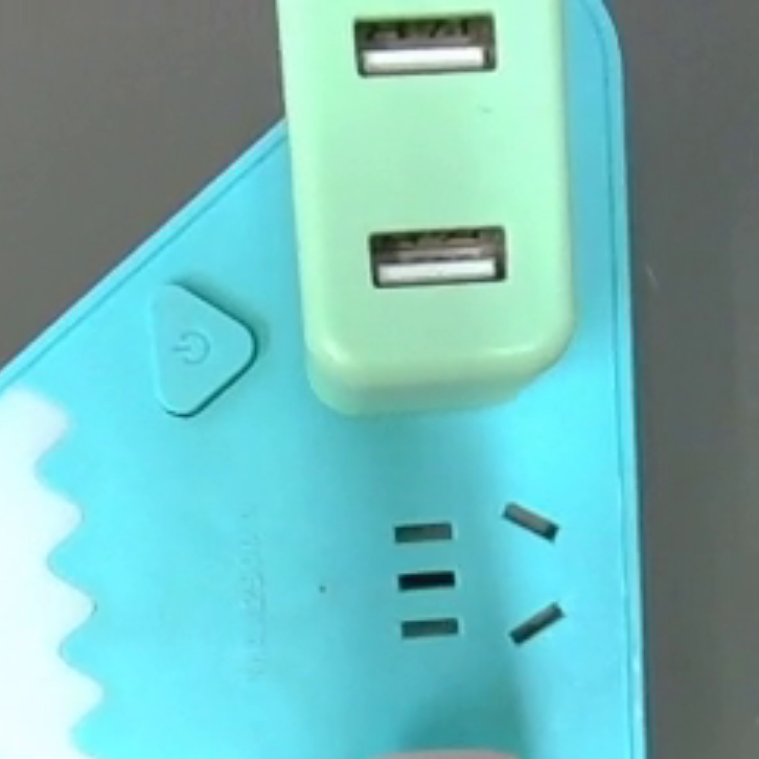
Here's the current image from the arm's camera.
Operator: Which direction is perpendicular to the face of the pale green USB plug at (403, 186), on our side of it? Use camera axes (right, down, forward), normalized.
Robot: (-0.05, -0.06, -1.00)
